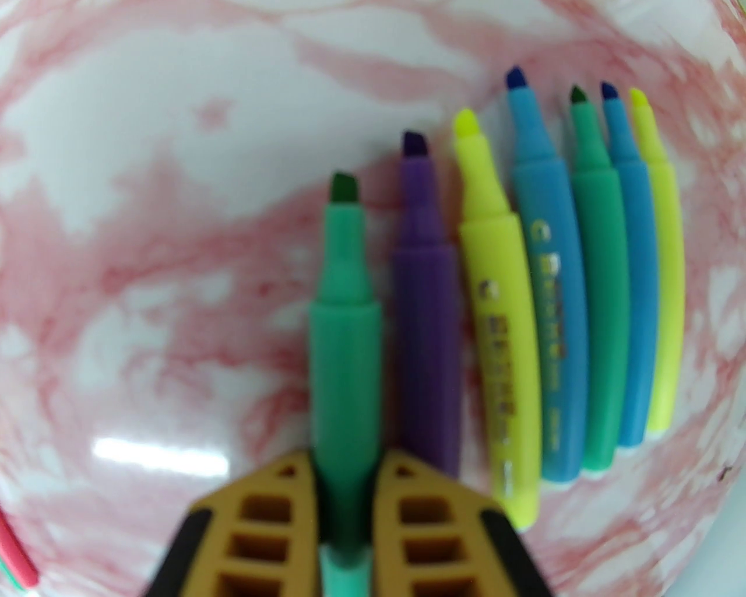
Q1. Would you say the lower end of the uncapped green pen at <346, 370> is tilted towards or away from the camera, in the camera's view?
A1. Away

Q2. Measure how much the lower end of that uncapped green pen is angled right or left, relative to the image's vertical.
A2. 0°

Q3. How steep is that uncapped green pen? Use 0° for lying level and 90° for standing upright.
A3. 3°

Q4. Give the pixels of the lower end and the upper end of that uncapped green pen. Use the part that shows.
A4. <347, 560> and <345, 172>

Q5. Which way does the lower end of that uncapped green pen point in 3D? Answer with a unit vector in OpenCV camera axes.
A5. [0.00, 0.99, 0.10]

